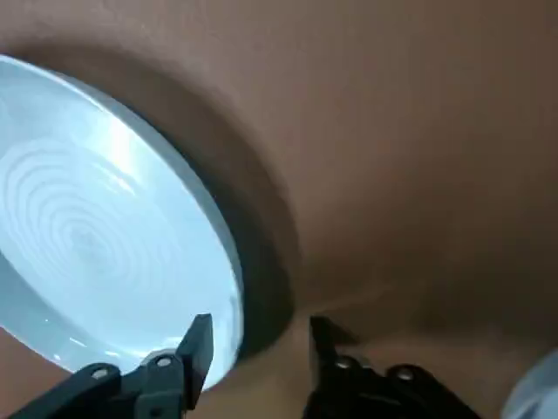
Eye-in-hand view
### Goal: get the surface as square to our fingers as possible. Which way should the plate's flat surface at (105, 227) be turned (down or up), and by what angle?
turn it 25° up

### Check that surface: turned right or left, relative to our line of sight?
left

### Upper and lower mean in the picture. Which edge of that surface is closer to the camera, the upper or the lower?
upper

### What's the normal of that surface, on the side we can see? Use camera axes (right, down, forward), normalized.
x=-0.30, y=0.49, z=-0.82

